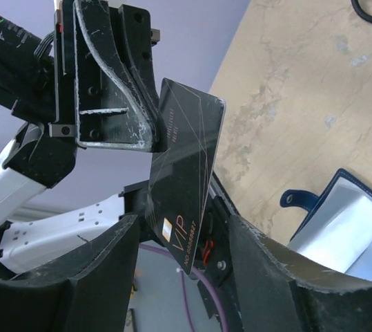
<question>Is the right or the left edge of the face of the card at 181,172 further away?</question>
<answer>the left edge</answer>
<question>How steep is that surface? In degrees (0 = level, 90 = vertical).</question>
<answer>17°</answer>
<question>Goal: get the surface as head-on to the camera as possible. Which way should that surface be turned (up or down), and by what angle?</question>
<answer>turn it up by 5°</answer>
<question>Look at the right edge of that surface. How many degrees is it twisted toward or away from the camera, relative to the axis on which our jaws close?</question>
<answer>toward the camera by 57°</answer>
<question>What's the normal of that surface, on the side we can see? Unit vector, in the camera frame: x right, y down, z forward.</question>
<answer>x=-0.83, y=0.03, z=-0.55</answer>
